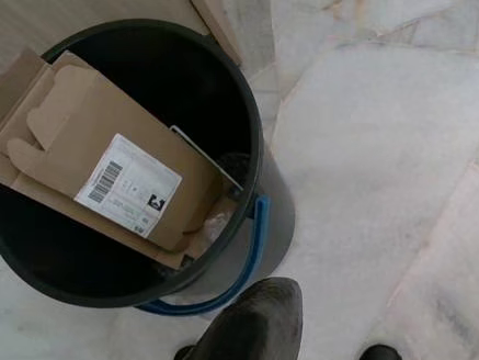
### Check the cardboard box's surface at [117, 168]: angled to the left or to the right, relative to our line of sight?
right

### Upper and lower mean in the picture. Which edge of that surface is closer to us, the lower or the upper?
upper

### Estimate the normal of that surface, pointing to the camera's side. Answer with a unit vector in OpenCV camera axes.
(0.65, 0.17, -0.74)

